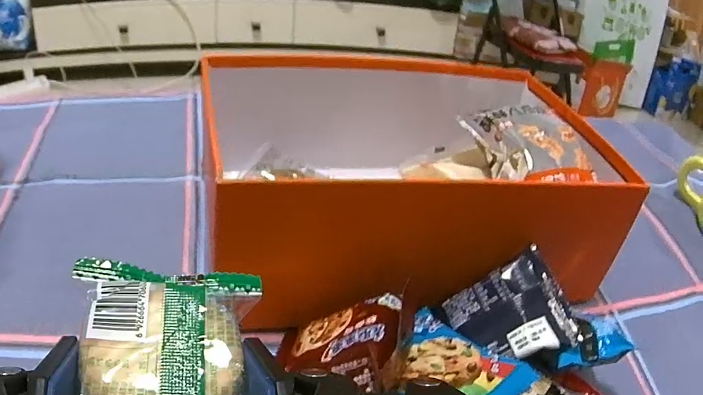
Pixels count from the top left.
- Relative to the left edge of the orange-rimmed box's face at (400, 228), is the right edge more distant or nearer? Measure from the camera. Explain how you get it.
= Normal (right, down, forward): (0.26, 0.57, -0.78)
Result: more distant
